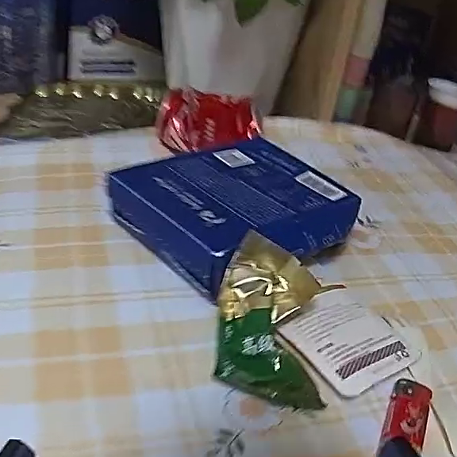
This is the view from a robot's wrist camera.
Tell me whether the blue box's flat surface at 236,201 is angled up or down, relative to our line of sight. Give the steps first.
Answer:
Normal (right, down, forward): (0.18, -0.84, -0.52)
Result: Up
